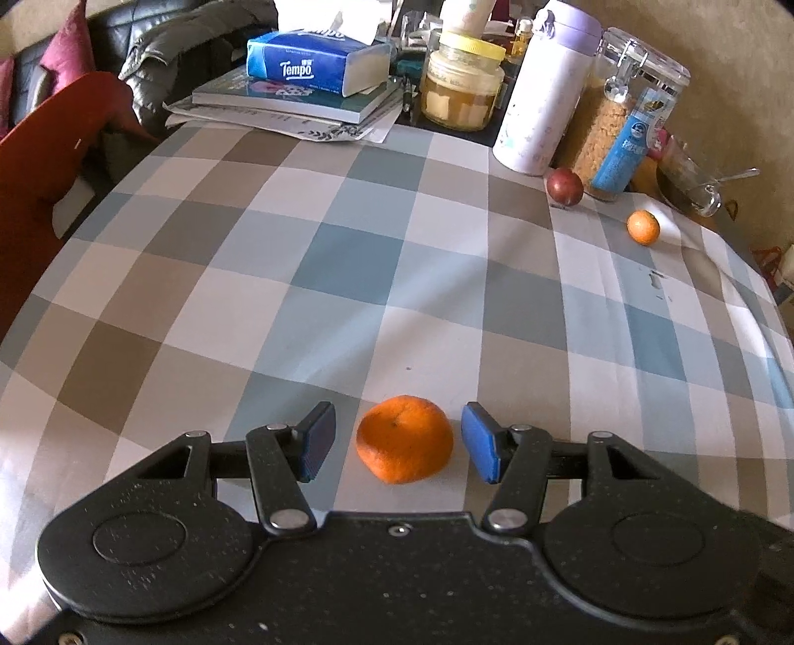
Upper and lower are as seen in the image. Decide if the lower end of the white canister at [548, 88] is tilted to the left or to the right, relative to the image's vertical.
Left.
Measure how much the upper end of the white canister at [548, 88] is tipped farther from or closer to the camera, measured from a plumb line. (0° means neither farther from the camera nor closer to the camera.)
Farther by 1°.
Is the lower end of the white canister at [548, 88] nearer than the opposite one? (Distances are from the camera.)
No.
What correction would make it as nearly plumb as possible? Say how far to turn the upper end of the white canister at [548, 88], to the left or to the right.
0°.
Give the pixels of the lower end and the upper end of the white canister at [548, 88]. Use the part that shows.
[515, 170] and [579, 9]
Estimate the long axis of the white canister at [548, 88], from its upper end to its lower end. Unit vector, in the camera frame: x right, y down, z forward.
x=-0.15, y=0.56, z=0.82
